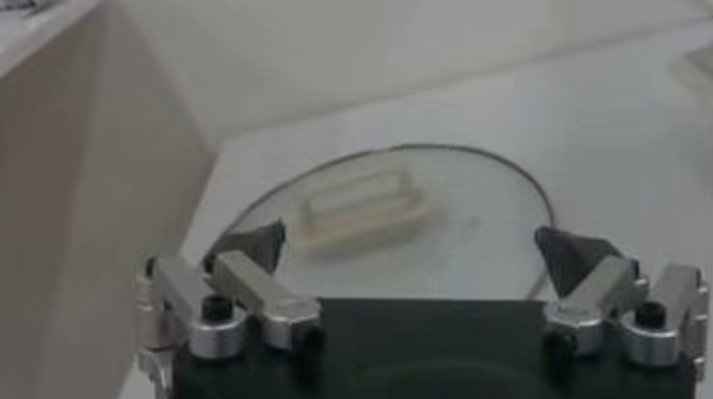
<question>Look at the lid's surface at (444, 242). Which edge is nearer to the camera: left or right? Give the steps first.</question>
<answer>Normal (right, down, forward): x=-0.25, y=-0.80, z=-0.55
Result: Right.</answer>
